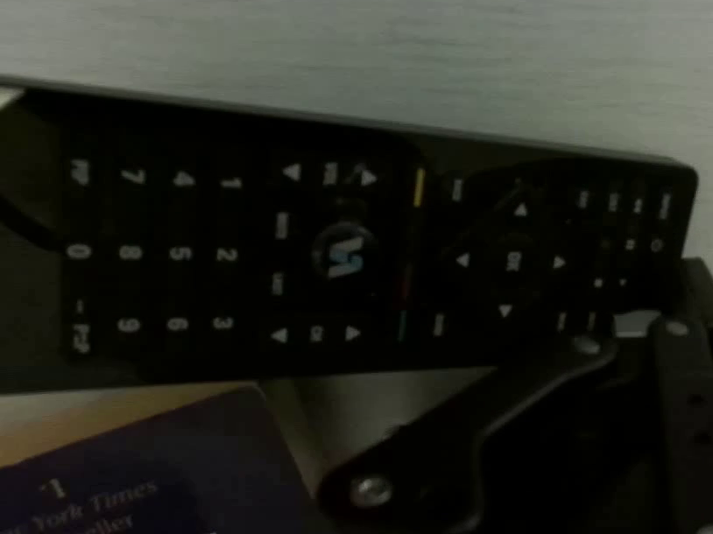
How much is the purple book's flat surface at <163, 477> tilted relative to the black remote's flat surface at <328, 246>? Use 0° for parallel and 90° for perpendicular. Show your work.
Normal (right, down, forward): x=-0.13, y=0.25, z=-0.96
Other normal: x=-0.01, y=0.28, z=-0.96
Result: 7 degrees.
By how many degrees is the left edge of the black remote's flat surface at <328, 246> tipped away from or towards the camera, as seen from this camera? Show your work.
Normal (right, down, forward): x=-0.01, y=0.28, z=-0.96
Result: 3 degrees away.
